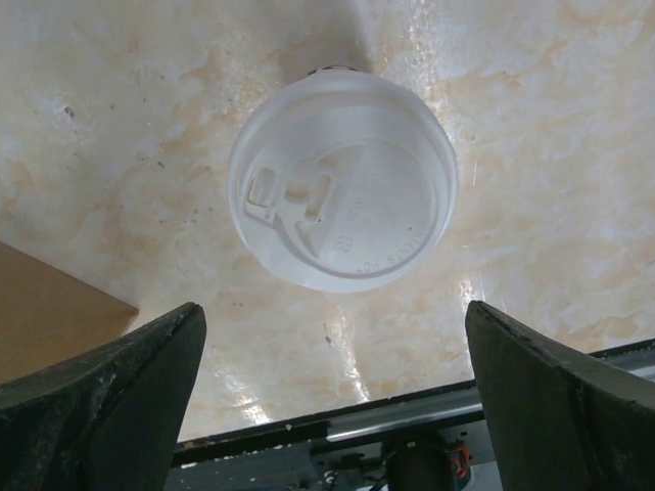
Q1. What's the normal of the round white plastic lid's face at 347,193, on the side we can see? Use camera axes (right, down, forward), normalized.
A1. x=0.04, y=0.54, z=-0.84

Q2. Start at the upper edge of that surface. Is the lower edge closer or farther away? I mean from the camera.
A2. Farther away

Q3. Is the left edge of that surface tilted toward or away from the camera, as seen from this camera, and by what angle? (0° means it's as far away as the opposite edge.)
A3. Toward by 5°

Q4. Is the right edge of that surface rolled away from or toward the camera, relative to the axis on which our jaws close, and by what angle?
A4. Away by 4°

